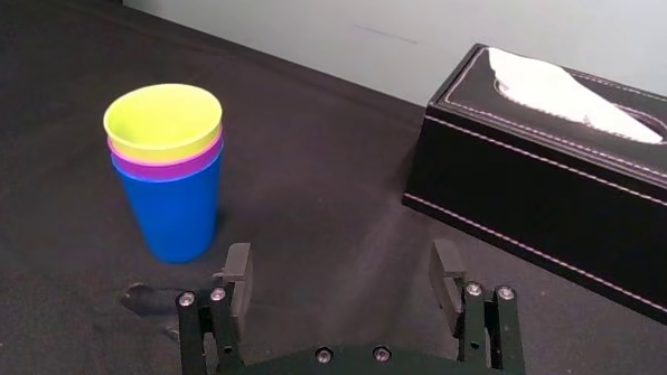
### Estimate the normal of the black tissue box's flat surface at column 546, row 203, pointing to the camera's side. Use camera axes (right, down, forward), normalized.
(-0.50, 0.57, -0.65)

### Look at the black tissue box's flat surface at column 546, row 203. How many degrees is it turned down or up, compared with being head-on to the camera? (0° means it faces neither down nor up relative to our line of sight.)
37° down

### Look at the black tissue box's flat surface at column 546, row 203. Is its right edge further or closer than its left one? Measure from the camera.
closer

